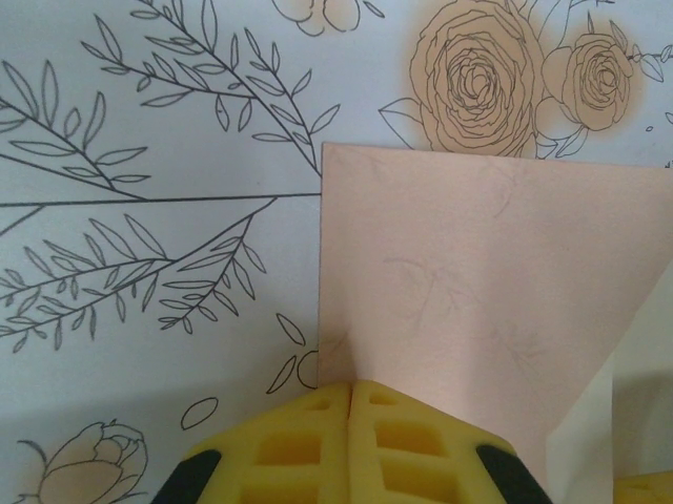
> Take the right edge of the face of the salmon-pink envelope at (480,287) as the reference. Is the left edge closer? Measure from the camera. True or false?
true
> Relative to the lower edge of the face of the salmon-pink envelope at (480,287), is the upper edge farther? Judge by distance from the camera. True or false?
false
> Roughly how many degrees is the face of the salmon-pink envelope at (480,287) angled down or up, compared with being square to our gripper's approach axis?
up by 19°
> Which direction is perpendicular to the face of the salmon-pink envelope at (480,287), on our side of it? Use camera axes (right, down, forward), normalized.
x=0.34, y=0.10, z=-0.94
